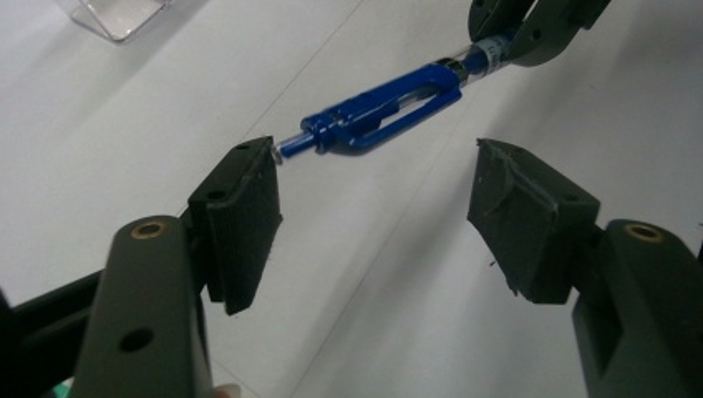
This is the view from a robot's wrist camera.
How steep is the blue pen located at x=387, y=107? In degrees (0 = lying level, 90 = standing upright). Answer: 10°
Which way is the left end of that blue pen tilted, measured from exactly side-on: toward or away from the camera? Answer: toward the camera
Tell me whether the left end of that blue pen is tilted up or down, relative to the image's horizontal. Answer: down
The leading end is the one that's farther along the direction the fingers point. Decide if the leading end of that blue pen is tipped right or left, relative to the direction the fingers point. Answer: right
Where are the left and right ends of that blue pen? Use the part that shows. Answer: x=274, y=158 and x=516, y=49
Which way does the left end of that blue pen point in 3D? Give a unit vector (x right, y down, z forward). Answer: (-0.84, 0.45, -0.32)
